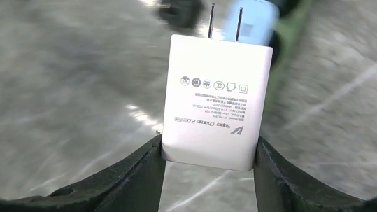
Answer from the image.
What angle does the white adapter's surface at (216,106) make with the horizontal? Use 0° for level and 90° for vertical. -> 13°
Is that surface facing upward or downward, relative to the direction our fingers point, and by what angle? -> 38° up
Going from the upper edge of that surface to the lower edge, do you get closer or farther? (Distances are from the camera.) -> farther
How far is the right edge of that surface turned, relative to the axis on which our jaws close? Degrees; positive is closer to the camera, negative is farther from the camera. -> 4
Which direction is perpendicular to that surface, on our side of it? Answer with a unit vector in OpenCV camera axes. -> [-0.19, 0.20, -0.96]
